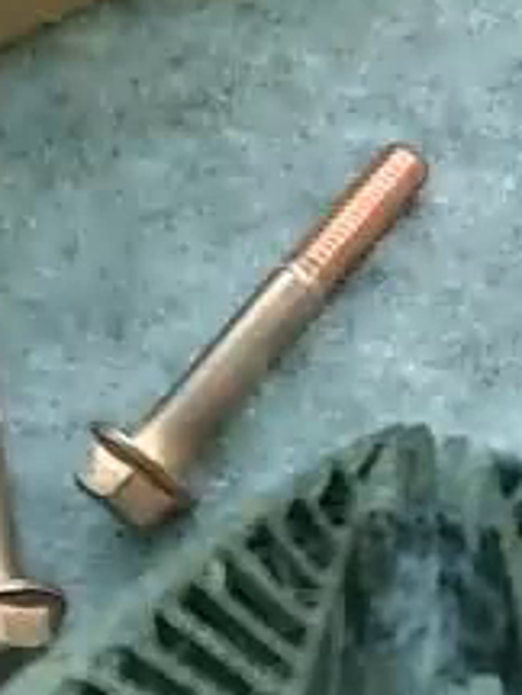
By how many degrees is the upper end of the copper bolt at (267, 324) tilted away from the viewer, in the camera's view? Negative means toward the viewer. 13
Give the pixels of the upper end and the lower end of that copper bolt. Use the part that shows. (414, 150) and (109, 511)
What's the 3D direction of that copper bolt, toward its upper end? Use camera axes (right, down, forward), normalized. [0.62, -0.76, 0.20]
